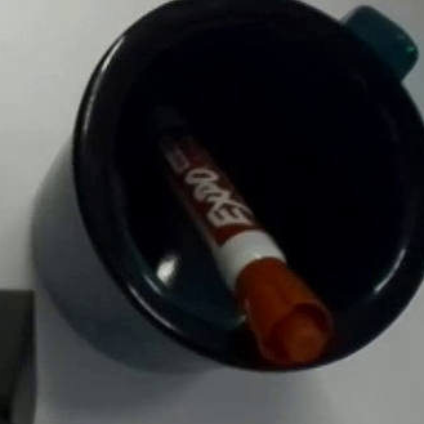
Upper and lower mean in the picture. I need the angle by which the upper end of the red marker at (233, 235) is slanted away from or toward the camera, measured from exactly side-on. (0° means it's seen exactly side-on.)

away by 49 deg

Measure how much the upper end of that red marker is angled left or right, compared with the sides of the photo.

left by 32 deg

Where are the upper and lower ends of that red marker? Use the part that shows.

(156, 112) and (311, 362)

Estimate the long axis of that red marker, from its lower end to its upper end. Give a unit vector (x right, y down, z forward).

[-0.34, -0.55, 0.76]

